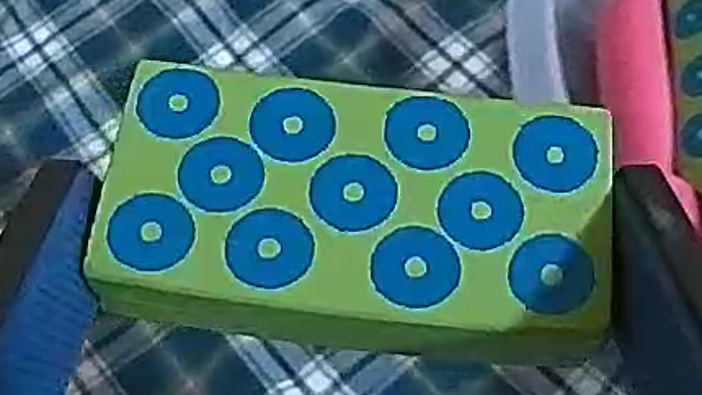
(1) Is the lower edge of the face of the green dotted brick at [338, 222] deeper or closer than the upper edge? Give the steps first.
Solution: Normal (right, down, forward): (0.01, -0.38, -0.92)
Result: closer
